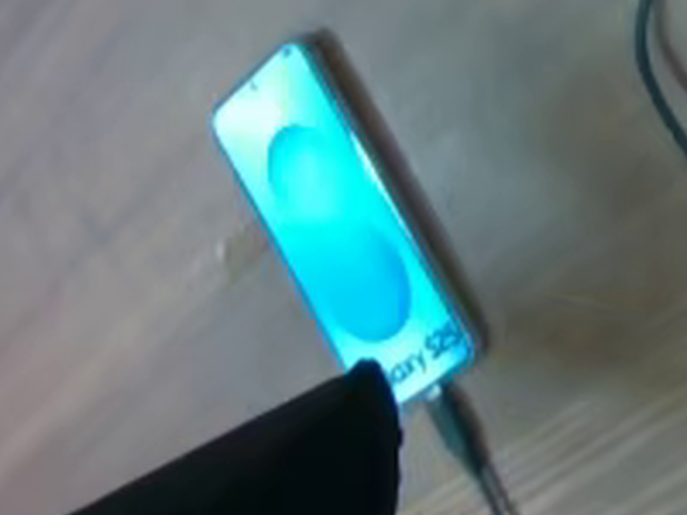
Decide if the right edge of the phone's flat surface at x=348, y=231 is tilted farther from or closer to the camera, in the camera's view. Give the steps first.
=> Normal (right, down, forward): x=-0.75, y=0.27, z=-0.60
Result: closer
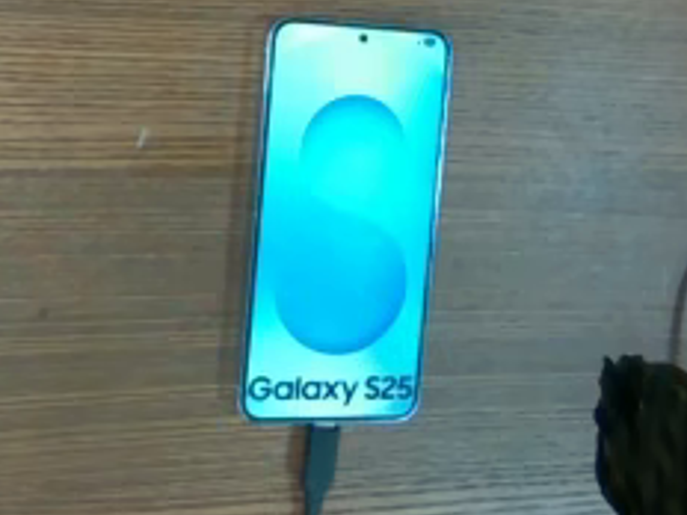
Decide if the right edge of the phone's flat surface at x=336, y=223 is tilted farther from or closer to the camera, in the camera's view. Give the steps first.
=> Normal (right, down, forward): x=0.36, y=0.24, z=-0.90
Result: farther
